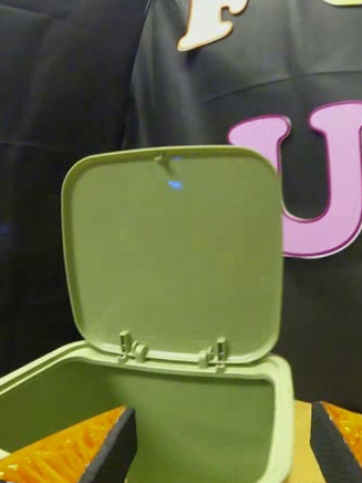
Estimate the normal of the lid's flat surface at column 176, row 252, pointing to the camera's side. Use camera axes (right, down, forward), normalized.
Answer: (-0.27, 0.12, -0.96)
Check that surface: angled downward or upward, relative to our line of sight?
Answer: down
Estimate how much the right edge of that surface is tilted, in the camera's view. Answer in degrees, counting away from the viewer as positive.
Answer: -17
